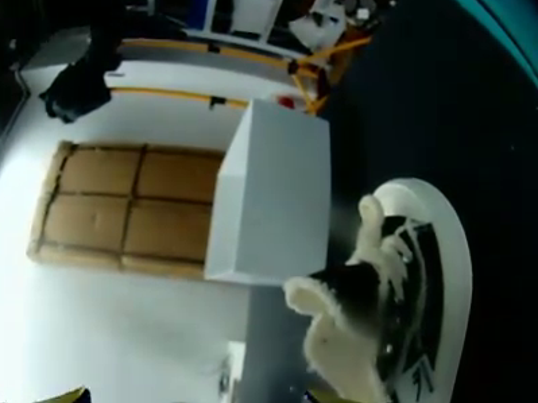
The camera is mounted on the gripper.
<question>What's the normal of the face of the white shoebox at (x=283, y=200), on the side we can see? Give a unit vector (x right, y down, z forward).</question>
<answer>(0.33, -0.27, -0.90)</answer>
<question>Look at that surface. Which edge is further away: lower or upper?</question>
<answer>The upper edge.</answer>
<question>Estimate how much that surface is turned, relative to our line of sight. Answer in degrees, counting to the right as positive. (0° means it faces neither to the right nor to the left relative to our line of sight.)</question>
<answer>23</answer>
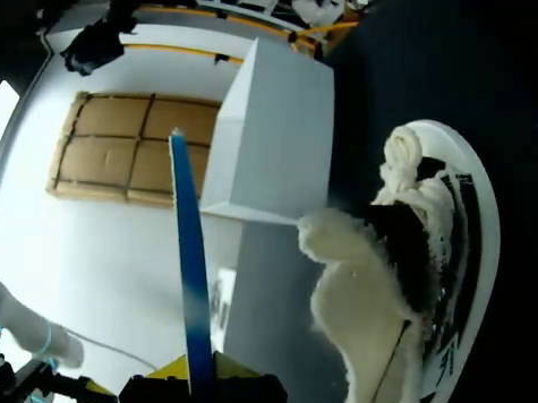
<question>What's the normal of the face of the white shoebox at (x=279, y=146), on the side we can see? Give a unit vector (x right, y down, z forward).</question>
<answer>(0.38, -0.05, -0.92)</answer>
